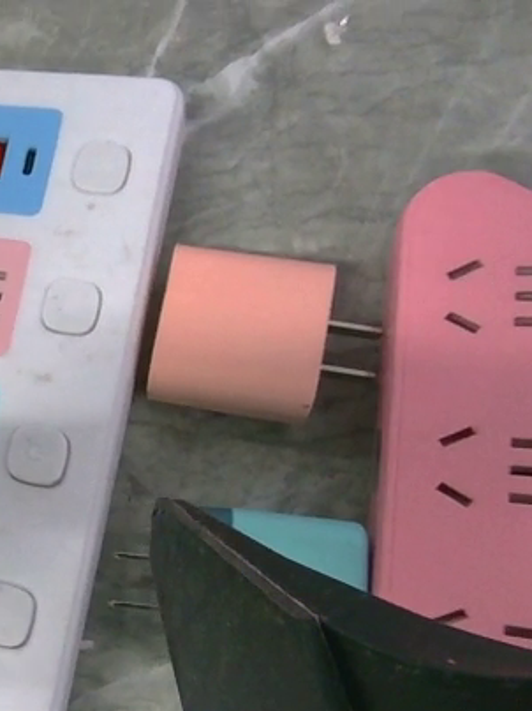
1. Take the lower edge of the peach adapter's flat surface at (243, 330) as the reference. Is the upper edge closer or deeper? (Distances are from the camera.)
deeper
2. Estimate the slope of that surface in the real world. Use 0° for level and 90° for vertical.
8 deg
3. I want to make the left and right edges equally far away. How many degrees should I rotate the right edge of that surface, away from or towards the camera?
turn it 3 deg away from the camera
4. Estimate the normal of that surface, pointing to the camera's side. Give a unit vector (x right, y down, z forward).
[-0.03, -0.29, -0.96]
